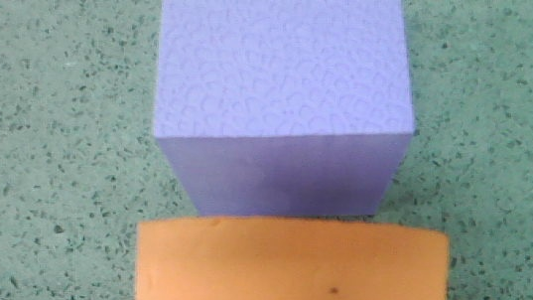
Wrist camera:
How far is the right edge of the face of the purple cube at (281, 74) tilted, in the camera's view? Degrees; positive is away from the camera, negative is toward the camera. -3
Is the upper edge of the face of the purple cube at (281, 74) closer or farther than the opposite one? farther
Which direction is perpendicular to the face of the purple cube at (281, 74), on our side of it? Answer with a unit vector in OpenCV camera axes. [-0.08, -0.45, -0.89]
